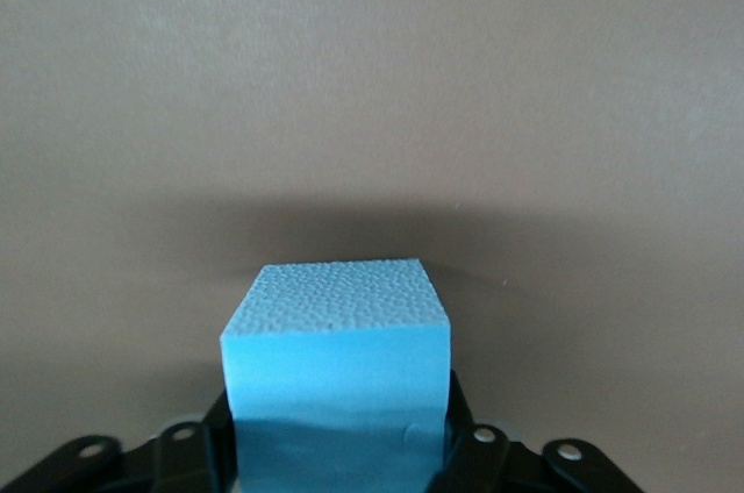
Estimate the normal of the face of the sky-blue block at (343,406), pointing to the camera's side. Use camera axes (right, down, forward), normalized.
x=0.04, y=0.26, z=-0.96
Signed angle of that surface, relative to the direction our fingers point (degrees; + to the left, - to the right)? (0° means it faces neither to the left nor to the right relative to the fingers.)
-3
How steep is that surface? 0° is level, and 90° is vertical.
4°
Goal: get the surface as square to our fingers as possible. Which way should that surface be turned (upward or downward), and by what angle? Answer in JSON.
{"turn": "up", "degrees": 7}
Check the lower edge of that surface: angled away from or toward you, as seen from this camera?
away
